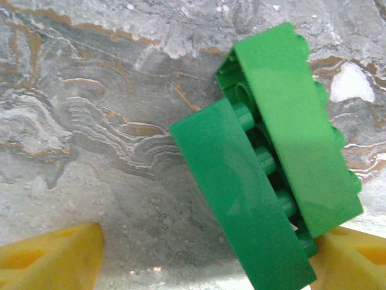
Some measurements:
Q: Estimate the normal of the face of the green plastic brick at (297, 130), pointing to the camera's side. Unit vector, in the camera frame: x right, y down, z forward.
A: x=0.09, y=0.03, z=-1.00
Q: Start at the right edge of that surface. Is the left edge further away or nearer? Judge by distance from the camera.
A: nearer
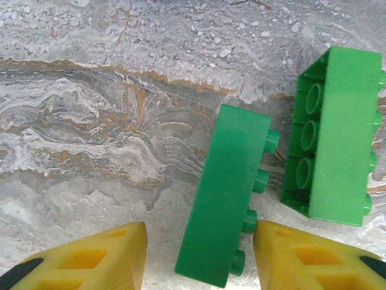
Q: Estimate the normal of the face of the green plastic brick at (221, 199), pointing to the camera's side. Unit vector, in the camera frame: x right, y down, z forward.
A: x=-0.08, y=-0.05, z=-1.00
